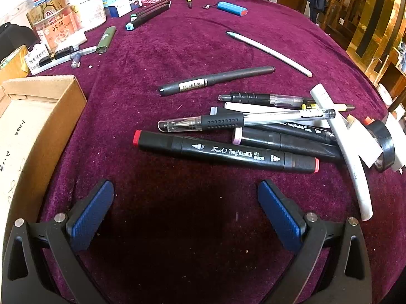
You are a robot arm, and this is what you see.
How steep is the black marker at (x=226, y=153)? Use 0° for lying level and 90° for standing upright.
0 degrees

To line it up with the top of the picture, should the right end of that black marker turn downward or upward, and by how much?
turn it up by 9 degrees

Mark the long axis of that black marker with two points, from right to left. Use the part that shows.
(x=319, y=166) and (x=133, y=137)

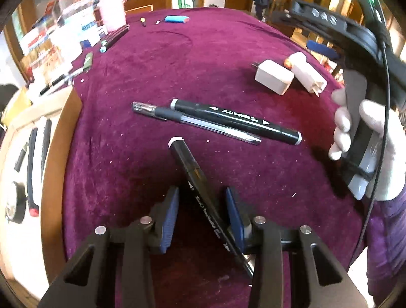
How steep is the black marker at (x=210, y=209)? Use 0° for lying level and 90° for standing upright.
2 degrees

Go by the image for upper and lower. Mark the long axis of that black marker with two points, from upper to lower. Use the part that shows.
(x=174, y=136) and (x=250, y=278)

